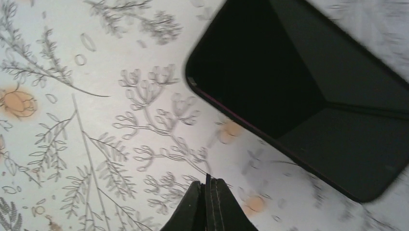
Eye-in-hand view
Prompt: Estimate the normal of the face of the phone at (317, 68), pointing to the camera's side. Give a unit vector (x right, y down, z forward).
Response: [0.08, 0.17, -0.98]

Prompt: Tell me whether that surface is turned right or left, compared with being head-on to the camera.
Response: Right

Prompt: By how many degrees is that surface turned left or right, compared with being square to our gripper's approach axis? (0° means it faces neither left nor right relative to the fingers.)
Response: 7 deg right

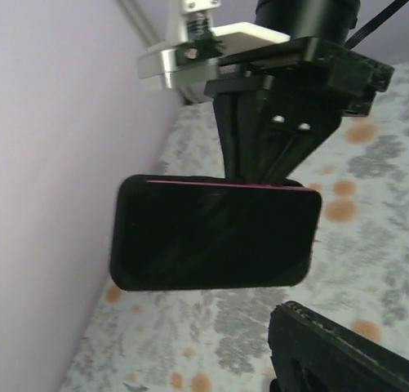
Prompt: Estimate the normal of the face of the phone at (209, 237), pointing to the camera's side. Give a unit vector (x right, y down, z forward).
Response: [0.51, 0.18, -0.84]

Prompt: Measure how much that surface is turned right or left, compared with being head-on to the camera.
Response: 32 deg right

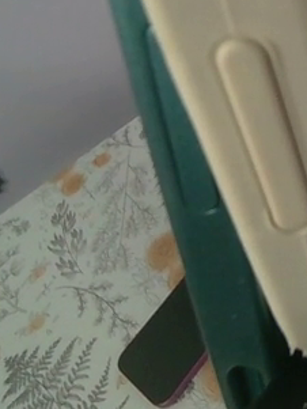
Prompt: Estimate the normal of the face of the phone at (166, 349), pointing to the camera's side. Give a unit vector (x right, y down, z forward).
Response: [-0.52, -0.54, -0.66]

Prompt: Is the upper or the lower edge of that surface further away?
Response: Upper

